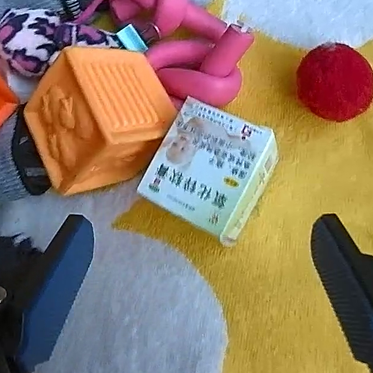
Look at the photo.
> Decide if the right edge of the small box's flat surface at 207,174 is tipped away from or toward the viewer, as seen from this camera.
toward
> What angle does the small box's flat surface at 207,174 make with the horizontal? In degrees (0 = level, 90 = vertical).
1°
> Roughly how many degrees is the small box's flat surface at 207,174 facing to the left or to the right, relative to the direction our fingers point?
left by 17°
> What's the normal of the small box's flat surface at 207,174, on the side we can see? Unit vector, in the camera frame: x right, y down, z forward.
x=-0.28, y=-0.14, z=-0.95
